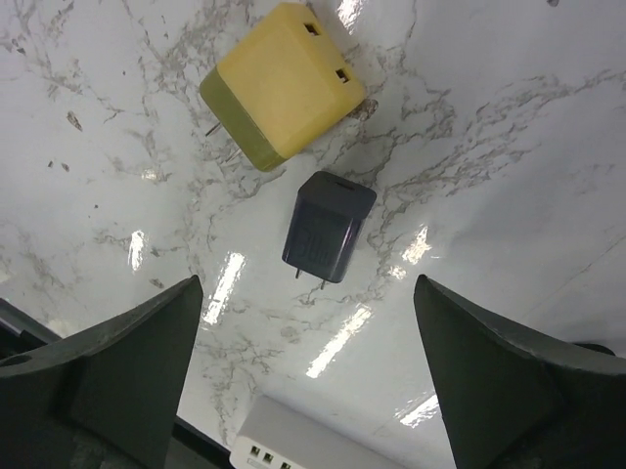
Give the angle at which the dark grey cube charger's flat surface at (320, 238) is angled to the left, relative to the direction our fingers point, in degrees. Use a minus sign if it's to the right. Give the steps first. Normal (right, down, forward): x=-0.31, y=0.46, z=-0.83
Fingers: x=-0.01, y=-0.76, z=0.65
Result: 20
